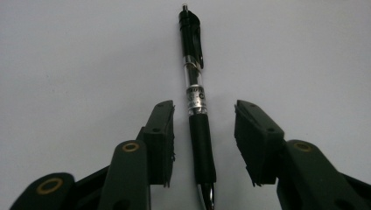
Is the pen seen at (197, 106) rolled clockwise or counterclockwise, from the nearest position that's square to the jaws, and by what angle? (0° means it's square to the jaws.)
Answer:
counterclockwise by 5 degrees
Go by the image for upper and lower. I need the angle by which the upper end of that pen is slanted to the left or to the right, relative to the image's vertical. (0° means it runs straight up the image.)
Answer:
to the left by 6 degrees
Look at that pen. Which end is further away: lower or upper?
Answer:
the upper end
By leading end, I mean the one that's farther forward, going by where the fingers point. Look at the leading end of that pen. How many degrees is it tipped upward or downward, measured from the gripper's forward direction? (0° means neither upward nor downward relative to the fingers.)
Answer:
upward by 52 degrees
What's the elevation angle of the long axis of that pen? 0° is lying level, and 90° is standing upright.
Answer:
2 degrees
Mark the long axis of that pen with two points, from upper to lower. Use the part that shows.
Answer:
(186, 4) and (207, 209)
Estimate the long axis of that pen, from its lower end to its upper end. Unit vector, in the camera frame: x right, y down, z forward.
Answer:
(-0.07, -0.93, 0.35)
